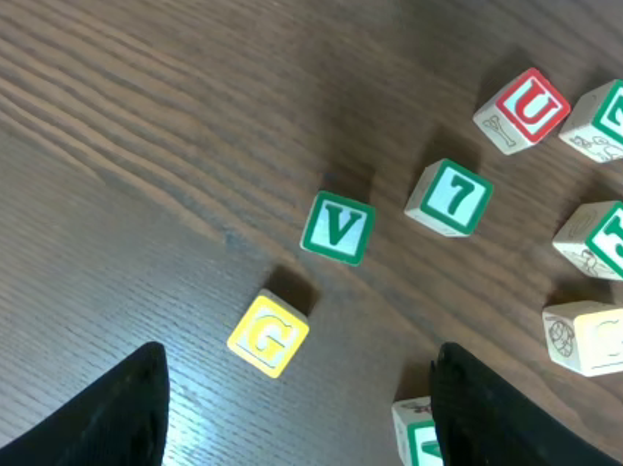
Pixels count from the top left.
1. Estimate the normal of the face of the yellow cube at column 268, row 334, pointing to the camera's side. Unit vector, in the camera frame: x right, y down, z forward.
[0.07, -0.03, -1.00]
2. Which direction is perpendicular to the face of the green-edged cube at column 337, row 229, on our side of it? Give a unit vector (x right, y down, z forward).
[0.05, -0.01, -1.00]
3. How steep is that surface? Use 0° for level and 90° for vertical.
1°.
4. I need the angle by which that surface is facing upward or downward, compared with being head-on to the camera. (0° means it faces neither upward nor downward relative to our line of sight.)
Up by 1°.
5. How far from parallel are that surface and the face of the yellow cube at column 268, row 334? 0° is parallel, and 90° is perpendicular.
1°.
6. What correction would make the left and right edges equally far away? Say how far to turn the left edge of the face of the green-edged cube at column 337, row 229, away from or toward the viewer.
Turn it away from the viewer by 6°.
